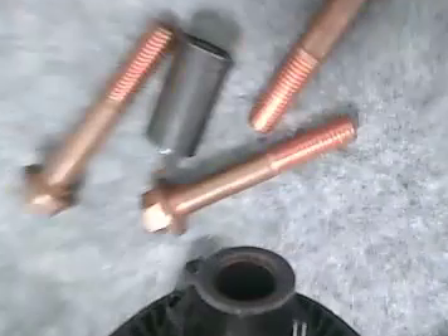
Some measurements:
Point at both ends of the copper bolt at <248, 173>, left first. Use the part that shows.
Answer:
<141, 219> and <355, 126>
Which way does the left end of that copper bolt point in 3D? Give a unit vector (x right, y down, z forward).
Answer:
(-0.90, 0.40, 0.18)
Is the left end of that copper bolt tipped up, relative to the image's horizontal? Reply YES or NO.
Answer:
NO
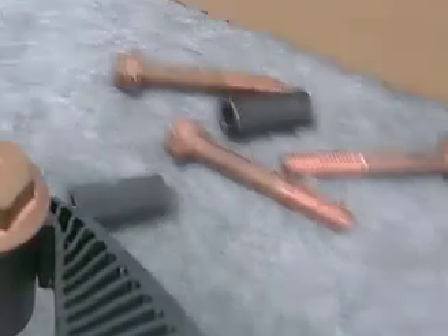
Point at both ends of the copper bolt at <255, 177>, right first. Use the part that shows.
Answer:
<352, 225> and <168, 134>
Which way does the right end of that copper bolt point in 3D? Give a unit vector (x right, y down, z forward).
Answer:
(0.89, 0.45, 0.09)
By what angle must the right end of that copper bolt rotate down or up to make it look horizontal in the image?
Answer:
Turn it 26° up
